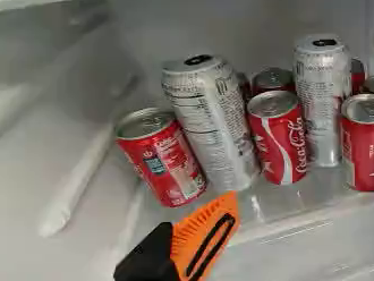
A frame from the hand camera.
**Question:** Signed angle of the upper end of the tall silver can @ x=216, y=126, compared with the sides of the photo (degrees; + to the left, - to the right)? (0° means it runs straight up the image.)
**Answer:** 18

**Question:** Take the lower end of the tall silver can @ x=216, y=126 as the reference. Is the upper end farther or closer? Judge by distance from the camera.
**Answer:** closer

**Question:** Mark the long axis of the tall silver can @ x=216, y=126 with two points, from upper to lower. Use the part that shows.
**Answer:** x=194, y=55 and x=237, y=191

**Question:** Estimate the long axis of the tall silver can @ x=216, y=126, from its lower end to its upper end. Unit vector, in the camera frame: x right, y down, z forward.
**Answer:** x=-0.29, y=-0.82, z=-0.49

